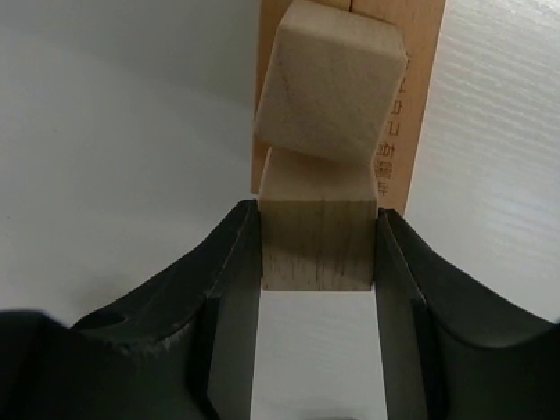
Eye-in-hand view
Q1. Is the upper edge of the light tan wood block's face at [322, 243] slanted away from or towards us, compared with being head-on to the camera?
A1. Towards

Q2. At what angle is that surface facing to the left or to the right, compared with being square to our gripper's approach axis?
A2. Left by 1 deg

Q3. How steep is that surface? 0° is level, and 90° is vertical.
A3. 3 deg

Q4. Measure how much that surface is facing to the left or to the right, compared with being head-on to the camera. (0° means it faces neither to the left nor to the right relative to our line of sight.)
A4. Left by 1 deg

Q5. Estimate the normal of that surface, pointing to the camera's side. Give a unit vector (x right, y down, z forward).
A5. [-0.08, 0.51, -0.86]

